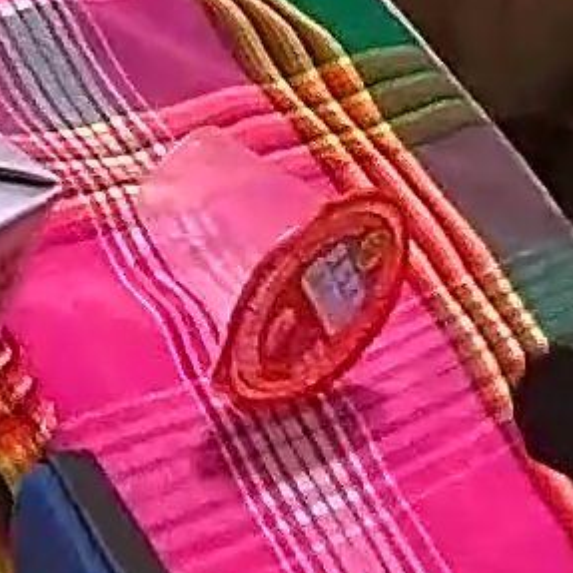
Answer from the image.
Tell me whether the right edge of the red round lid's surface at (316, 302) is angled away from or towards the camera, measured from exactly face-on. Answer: Away
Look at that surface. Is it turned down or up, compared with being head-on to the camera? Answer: Down
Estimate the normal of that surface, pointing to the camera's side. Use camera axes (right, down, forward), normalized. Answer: [0.65, 0.54, -0.53]
